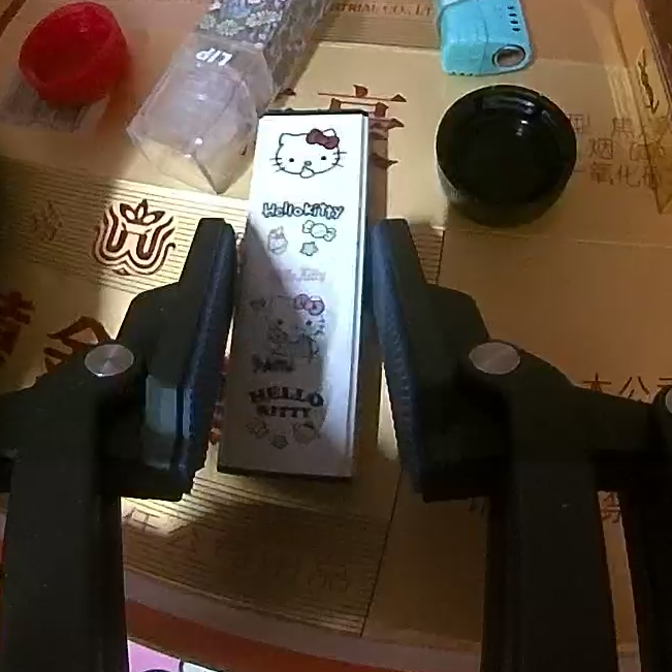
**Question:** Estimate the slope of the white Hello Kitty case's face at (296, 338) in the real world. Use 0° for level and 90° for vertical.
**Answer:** 5°

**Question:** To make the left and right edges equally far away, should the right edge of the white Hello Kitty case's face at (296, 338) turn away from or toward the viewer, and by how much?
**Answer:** Turn it away from the viewer by 9°

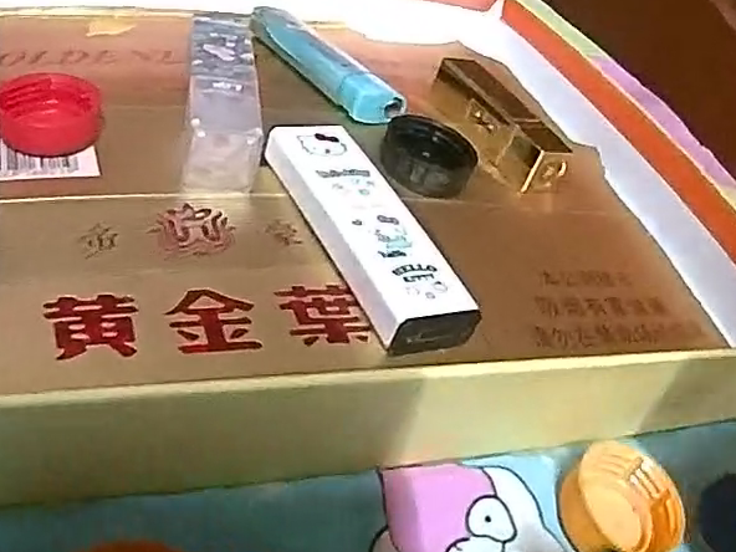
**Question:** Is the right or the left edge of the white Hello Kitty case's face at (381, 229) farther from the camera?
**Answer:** Right

